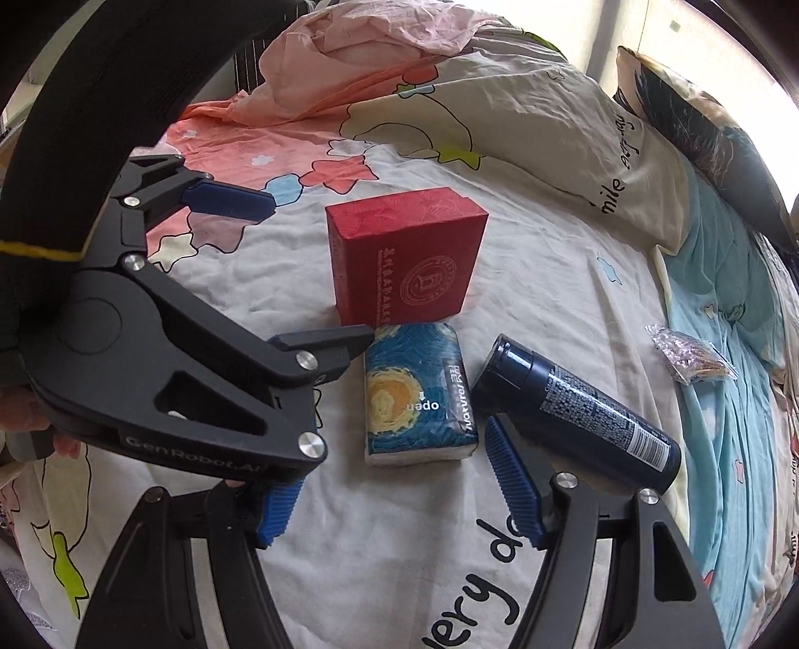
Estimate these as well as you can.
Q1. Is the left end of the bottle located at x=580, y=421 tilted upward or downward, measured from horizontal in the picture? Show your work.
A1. Ends: left x=483, y=362; right x=673, y=480
Result: Up

